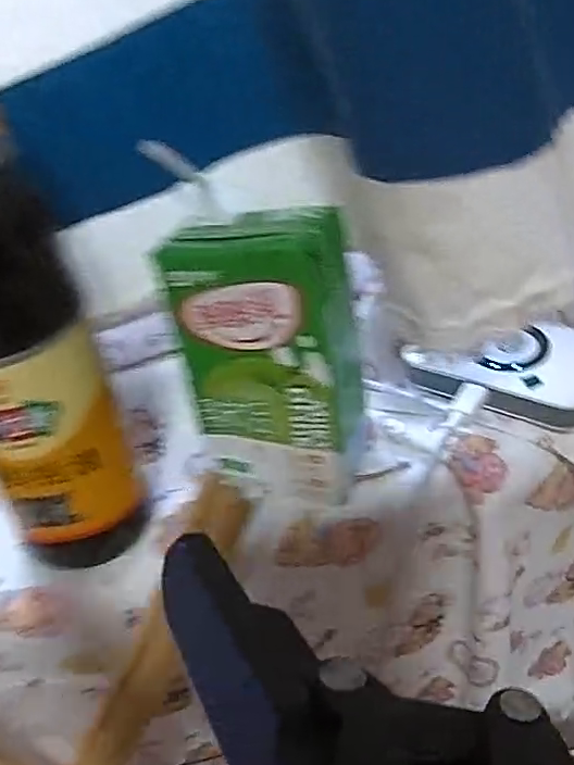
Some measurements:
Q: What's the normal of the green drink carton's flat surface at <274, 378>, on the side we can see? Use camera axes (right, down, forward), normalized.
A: (-0.36, 0.51, -0.78)
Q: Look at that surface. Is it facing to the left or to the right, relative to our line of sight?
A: To the left.
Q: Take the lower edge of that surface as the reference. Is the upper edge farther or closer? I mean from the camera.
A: Closer.
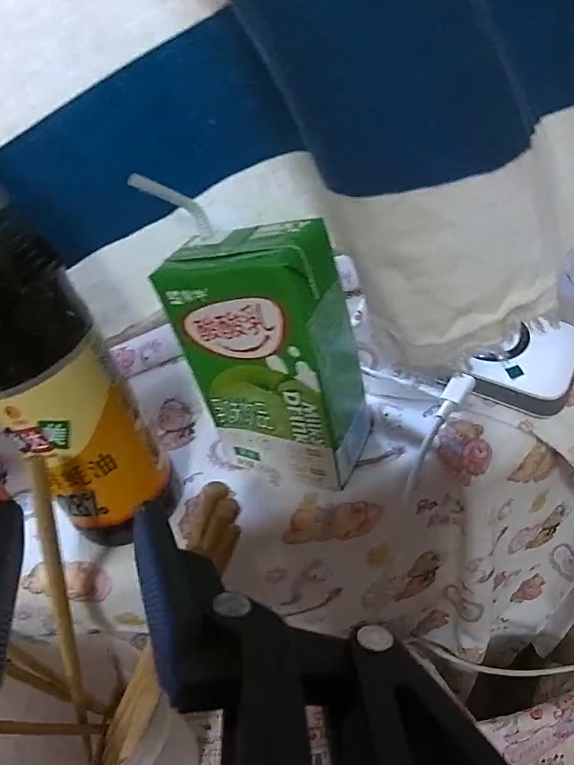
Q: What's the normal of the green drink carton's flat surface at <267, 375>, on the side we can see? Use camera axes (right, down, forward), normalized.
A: (-0.43, 0.60, -0.68)
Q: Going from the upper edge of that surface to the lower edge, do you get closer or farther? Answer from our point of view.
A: Farther.
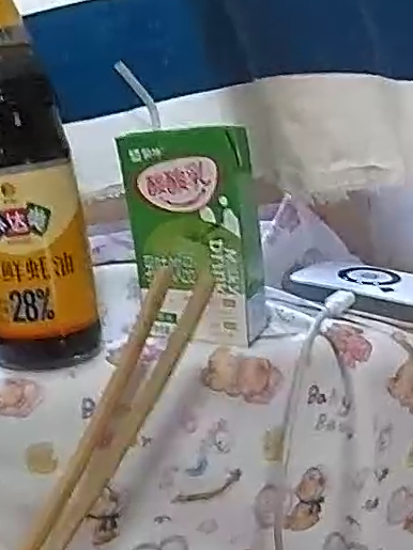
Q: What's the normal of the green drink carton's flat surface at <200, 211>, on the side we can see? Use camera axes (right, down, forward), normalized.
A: (-0.34, 0.19, -0.92)
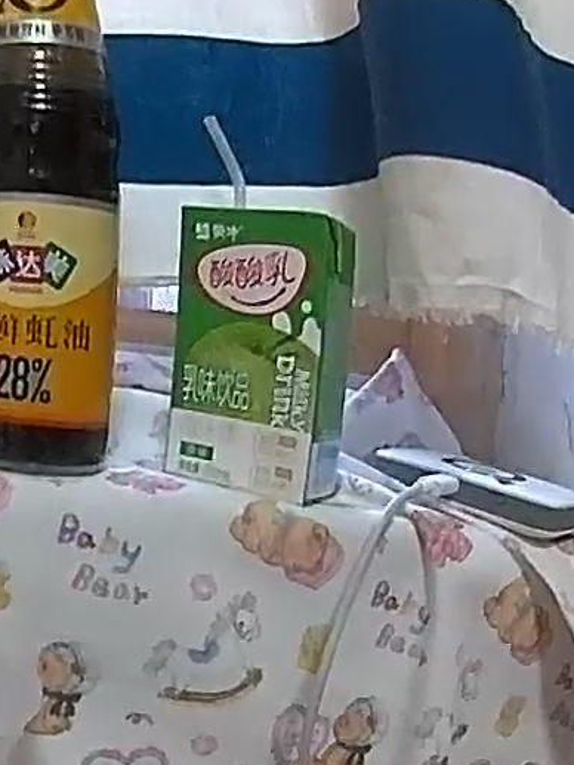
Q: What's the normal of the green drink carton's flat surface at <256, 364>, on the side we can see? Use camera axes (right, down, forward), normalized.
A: (-0.35, -0.03, -0.94)
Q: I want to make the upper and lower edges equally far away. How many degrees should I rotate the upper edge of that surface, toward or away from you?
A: Turn it 3° toward me.
